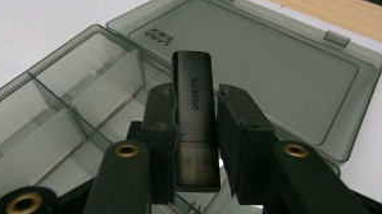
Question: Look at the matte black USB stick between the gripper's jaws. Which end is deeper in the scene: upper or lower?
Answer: Upper.

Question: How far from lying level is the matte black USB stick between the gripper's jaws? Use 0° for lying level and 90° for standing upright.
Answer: 12°.

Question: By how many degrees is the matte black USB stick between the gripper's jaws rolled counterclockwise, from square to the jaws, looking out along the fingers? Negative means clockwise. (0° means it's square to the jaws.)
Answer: 3

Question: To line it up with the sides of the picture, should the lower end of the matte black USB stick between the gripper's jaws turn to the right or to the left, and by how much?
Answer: Turn it left by 5°.

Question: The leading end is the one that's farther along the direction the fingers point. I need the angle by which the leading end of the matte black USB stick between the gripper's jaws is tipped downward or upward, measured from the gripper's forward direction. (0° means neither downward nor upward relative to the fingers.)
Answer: Up by 46°.

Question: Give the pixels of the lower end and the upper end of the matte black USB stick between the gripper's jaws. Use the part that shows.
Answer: (x=202, y=191) and (x=190, y=50)

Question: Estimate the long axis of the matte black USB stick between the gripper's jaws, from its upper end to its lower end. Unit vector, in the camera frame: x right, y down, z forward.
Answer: [0.07, 0.92, -0.38]

